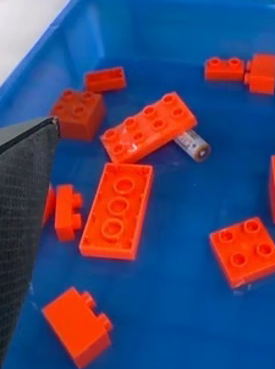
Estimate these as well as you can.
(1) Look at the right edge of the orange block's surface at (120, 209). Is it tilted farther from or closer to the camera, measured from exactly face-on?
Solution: closer
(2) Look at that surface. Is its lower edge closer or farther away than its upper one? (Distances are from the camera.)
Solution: closer
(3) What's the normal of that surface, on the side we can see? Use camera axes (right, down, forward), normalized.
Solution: (-0.09, -0.61, -0.78)
